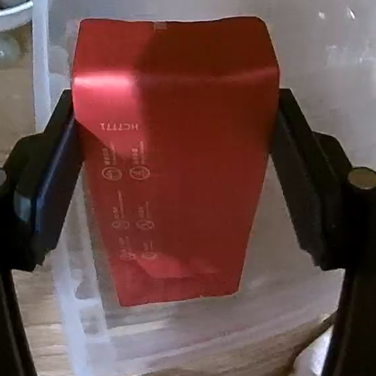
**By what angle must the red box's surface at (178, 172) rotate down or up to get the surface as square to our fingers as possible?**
Turn it 4° up

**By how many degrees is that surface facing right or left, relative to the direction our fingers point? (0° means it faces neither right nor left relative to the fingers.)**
2° right

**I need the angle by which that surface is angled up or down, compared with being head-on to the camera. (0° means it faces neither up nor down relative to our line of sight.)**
44° down

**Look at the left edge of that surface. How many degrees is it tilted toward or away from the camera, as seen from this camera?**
4° toward the camera

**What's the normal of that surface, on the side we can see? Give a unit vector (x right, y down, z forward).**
x=0.07, y=0.72, z=-0.69

